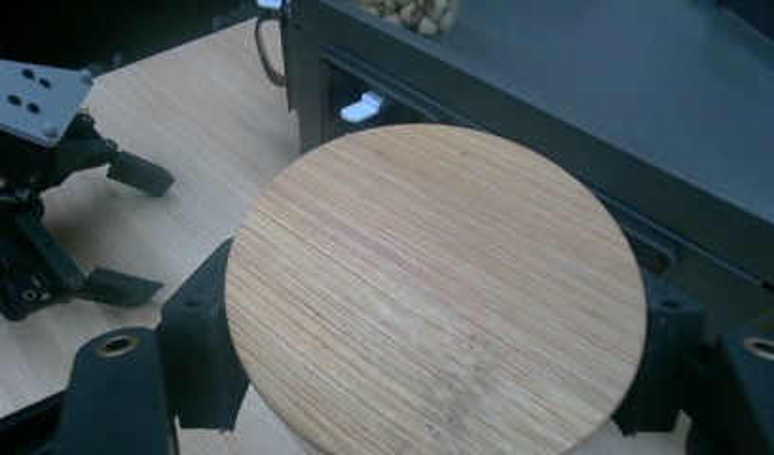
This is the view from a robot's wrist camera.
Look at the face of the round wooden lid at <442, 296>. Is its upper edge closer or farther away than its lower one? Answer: Farther away
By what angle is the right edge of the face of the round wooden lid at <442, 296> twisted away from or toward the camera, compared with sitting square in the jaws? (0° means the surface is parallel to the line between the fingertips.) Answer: Toward by 3°
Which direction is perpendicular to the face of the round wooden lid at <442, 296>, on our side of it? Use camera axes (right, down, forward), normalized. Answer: [-0.01, -0.54, -0.84]
